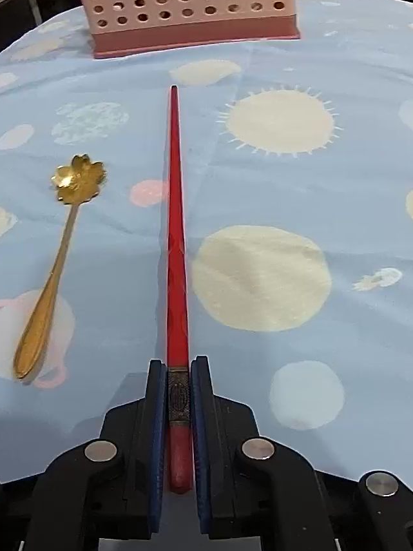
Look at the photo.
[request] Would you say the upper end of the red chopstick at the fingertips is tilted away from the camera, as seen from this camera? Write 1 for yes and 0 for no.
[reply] 1
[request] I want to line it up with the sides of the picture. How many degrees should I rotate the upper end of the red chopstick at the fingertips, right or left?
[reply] Turn it 1° right.
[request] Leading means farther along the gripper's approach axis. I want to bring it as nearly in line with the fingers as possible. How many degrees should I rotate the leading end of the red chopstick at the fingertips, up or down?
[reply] Turn it 36° down.
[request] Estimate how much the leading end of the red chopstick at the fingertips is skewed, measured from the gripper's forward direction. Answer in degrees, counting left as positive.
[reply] 1
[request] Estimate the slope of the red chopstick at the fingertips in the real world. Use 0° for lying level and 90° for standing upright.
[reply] 2°.
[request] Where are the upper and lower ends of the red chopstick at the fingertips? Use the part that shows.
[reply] (174, 86) and (180, 493)
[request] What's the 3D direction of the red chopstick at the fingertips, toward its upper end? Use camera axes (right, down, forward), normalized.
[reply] [-0.06, -0.78, 0.62]
